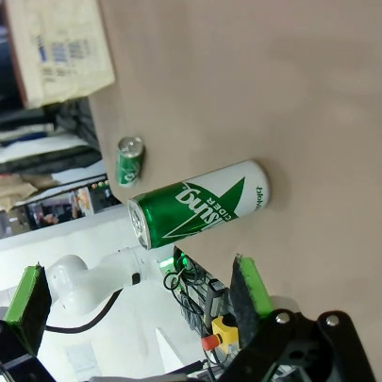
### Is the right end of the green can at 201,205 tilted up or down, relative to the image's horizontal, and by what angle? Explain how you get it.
Ends: right 267,177; left 133,230
Result: 22 deg up

